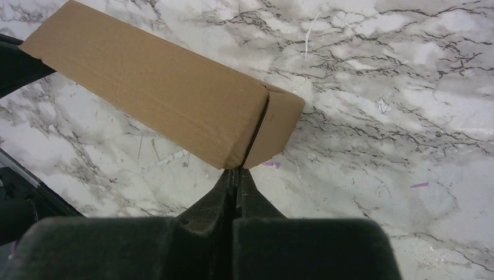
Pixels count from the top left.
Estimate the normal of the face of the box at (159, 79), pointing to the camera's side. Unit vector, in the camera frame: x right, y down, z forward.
(-0.21, -0.27, -0.94)
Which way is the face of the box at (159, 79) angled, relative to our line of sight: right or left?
Left
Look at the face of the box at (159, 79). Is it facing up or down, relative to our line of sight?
Up
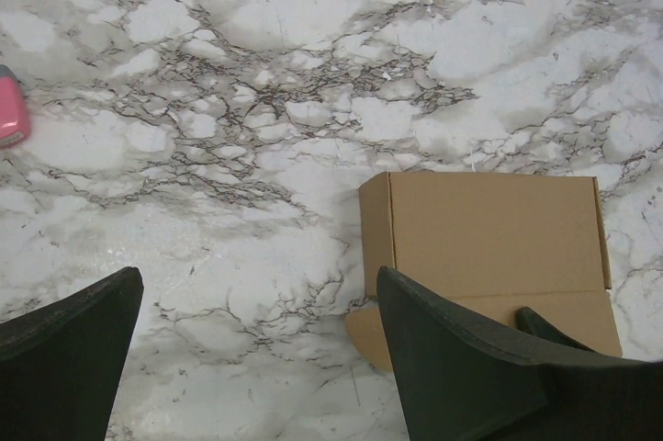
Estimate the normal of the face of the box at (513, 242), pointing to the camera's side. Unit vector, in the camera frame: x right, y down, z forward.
(0.28, -0.15, -0.95)
